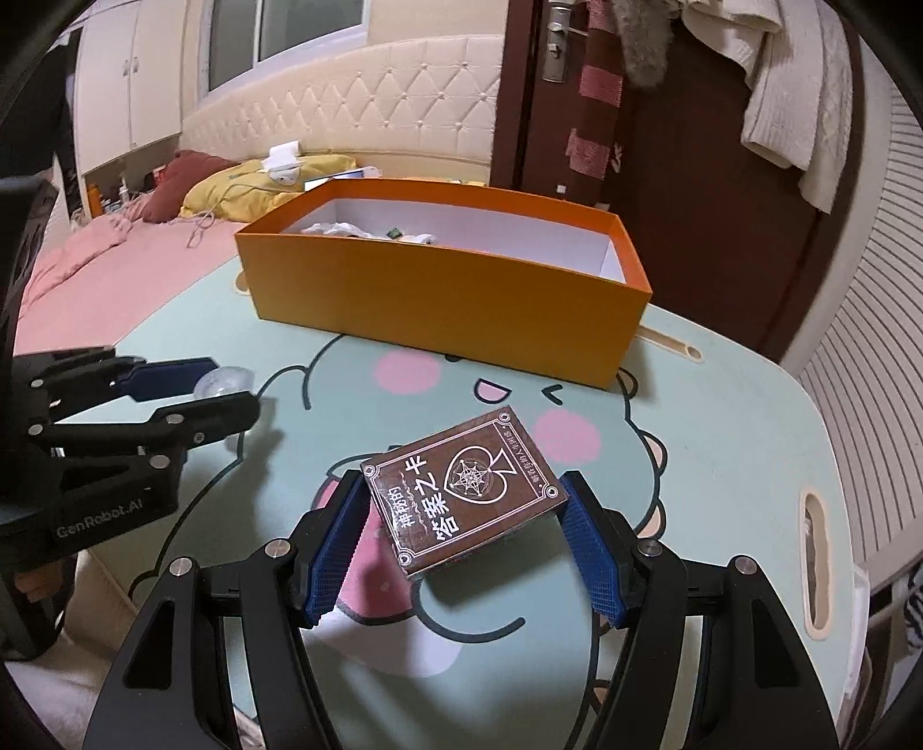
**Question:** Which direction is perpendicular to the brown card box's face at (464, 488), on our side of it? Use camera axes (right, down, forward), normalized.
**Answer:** [0.02, -0.63, -0.77]

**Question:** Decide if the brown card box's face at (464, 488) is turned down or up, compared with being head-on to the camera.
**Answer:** up

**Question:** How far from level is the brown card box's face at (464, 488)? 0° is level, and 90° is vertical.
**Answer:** 8 deg

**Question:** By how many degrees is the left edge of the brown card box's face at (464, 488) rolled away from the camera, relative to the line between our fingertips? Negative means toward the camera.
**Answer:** 0

